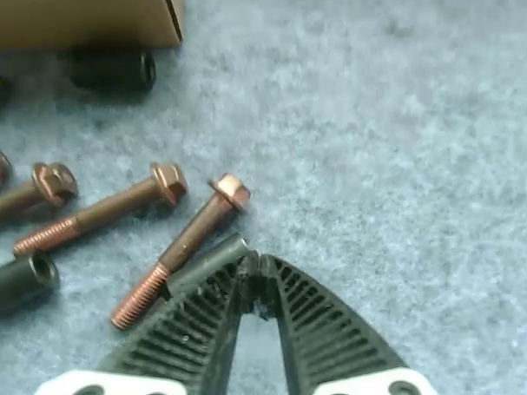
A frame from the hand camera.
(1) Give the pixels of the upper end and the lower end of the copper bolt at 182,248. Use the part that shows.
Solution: 241,181 and 115,325
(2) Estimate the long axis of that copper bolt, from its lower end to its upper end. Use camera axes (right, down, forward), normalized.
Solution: (0.65, -0.76, 0.04)
